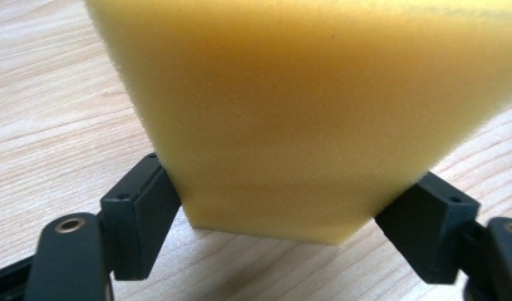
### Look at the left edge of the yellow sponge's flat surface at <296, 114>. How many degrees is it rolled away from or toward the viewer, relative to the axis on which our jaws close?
6 degrees away

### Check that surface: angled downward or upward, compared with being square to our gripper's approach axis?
down

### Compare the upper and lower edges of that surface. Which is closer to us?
upper

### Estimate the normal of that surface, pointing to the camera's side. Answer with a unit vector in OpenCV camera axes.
x=-0.08, y=0.82, z=-0.56

